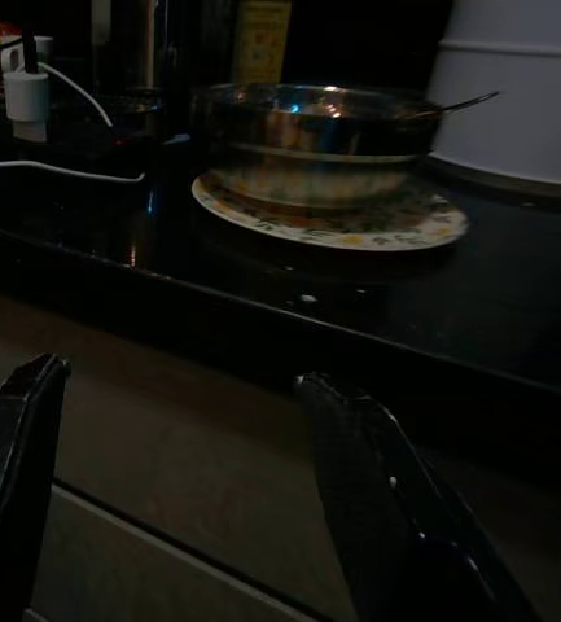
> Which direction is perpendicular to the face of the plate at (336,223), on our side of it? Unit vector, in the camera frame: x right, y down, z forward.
[0.16, -0.86, -0.49]
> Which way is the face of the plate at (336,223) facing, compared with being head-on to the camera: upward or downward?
Upward
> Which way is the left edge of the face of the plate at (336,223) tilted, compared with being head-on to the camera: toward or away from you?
Toward me
